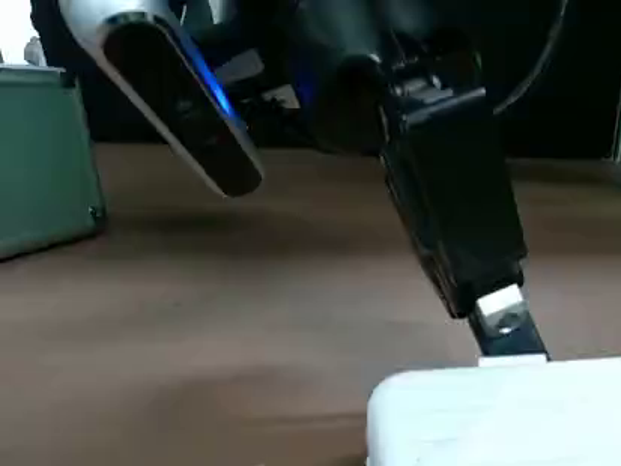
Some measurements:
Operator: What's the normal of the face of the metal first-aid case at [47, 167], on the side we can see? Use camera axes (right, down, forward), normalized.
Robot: [0.92, 0.07, -0.40]
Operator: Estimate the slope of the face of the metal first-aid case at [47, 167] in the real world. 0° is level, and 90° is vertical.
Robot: 90 degrees
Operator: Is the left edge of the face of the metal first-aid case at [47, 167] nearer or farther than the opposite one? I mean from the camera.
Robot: nearer
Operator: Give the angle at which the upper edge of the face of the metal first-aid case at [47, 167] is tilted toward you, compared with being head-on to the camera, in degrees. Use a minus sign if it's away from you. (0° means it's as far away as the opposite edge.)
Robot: 0
